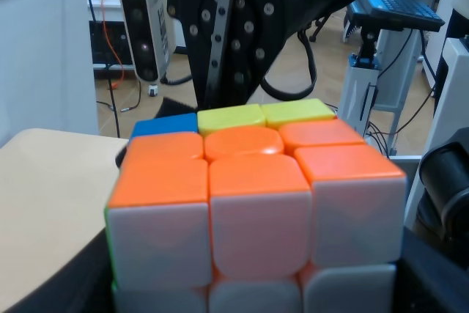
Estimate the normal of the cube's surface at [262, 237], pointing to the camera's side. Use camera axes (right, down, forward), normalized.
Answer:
[0.05, 0.30, -0.95]
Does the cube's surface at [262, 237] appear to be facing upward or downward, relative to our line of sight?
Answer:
down
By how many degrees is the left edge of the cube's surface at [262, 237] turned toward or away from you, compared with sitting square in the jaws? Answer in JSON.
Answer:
{"direction": "toward", "degrees": 3}
